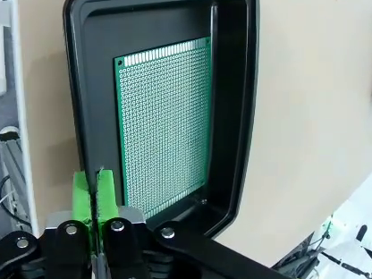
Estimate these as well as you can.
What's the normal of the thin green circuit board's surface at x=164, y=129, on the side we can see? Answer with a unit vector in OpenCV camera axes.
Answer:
x=0.70, y=0.36, z=-0.62
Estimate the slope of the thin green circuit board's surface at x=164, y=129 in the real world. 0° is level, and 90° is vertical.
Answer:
4 degrees
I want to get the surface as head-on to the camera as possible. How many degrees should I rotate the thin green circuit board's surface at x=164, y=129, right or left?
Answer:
turn it 44 degrees left
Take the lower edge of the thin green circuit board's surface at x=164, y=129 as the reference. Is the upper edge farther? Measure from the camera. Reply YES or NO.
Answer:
NO
